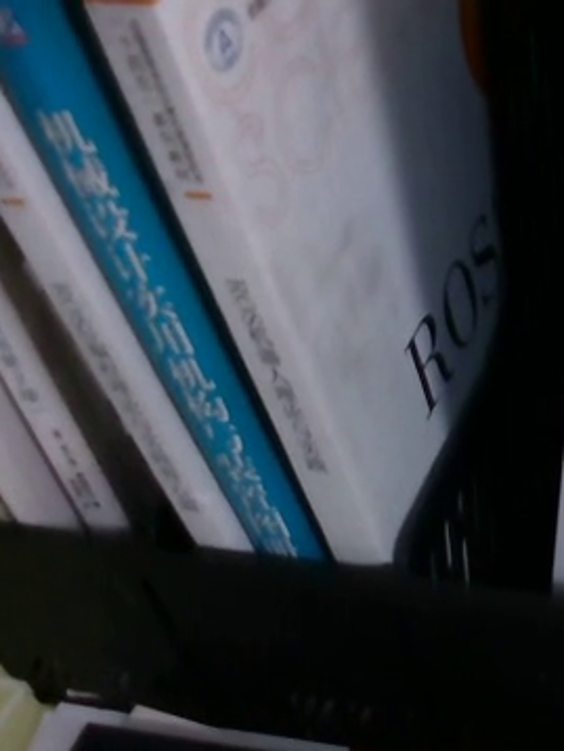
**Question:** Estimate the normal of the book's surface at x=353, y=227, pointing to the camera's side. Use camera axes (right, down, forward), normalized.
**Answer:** x=0.85, y=0.08, z=-0.52

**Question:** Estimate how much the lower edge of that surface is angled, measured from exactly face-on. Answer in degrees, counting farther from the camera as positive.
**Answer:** 4

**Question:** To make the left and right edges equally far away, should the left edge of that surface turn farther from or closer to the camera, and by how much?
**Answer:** turn it farther from the camera by 61 degrees

